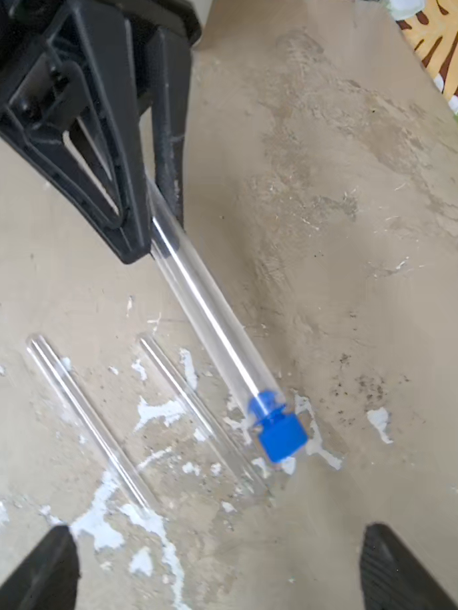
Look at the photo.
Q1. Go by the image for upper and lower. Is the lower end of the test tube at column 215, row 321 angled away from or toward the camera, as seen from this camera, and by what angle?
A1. 14° toward.

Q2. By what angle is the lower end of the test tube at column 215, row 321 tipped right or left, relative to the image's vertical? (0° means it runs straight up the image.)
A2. 30° right.

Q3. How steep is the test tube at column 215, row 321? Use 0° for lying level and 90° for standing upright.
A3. 0°.

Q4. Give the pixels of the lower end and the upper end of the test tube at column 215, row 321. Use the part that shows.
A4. column 294, row 456 and column 138, row 189

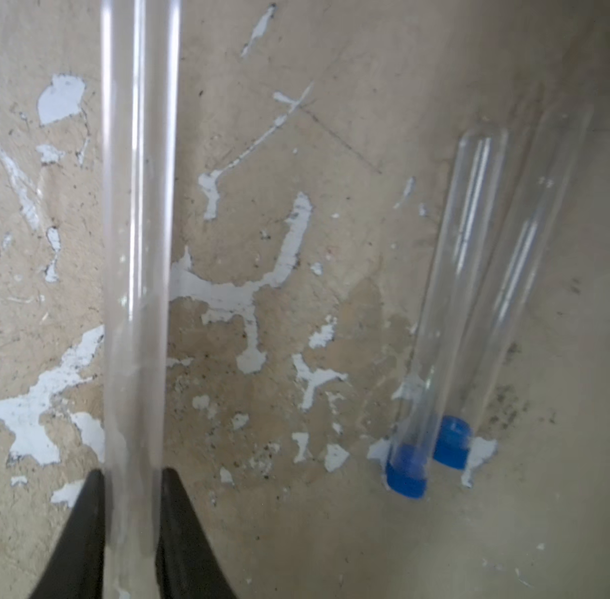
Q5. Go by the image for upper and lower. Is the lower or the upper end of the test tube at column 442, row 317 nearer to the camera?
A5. Upper.

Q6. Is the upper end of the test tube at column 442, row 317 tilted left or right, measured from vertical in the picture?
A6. Right.

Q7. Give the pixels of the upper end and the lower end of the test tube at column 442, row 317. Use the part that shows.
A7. column 494, row 122 and column 396, row 491

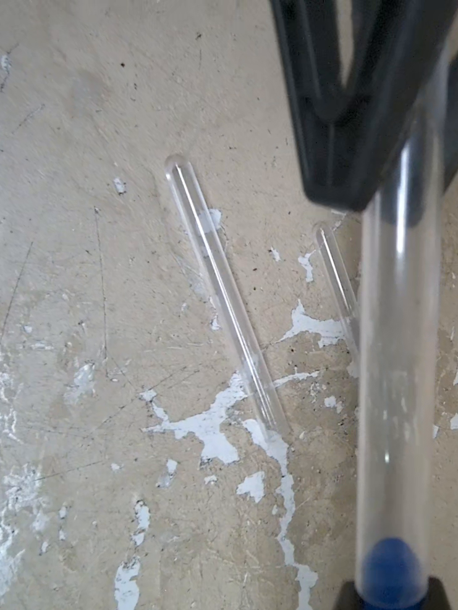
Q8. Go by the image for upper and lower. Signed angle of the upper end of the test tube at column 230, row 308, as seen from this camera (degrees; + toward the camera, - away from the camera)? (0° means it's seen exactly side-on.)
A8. -5

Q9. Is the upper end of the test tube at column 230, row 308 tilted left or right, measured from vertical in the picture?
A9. Left.

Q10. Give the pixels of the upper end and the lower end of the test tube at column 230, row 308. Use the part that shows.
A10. column 173, row 155 and column 279, row 438

